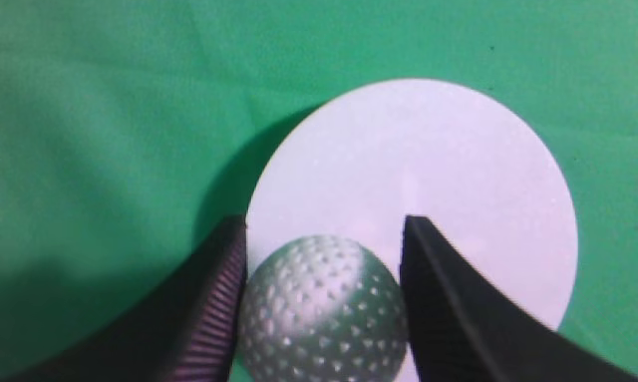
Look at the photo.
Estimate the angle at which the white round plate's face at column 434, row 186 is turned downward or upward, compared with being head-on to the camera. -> 7 degrees downward
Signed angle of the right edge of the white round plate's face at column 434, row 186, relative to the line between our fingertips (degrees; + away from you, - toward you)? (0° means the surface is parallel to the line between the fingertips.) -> 1
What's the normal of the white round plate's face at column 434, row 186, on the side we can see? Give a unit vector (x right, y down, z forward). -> (0.01, 0.14, -0.99)
